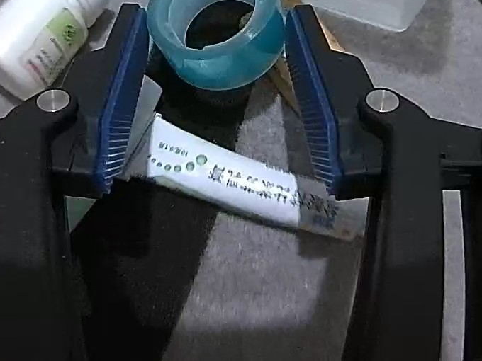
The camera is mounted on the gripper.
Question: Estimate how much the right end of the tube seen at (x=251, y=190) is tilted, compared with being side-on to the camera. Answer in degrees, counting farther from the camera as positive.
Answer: -2

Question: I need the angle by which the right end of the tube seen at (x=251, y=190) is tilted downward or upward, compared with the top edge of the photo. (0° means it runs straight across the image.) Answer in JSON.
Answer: {"direction": "down", "degrees": 21}

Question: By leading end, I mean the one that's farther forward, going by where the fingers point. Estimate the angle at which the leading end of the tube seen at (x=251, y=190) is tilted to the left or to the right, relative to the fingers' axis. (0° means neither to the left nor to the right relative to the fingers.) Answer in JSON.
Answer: {"direction": "left", "degrees": 66}

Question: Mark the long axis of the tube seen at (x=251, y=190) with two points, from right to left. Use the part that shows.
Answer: (x=365, y=227) and (x=141, y=141)

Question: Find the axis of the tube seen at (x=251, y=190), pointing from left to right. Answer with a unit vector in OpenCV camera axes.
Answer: (0.91, 0.40, -0.07)

